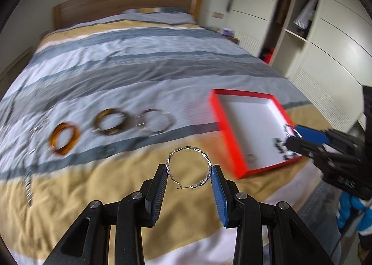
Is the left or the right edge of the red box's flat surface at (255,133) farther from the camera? The right edge
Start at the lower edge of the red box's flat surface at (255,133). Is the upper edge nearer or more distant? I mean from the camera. More distant
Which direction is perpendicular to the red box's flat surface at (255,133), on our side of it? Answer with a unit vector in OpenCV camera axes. (0.14, -0.59, -0.80)
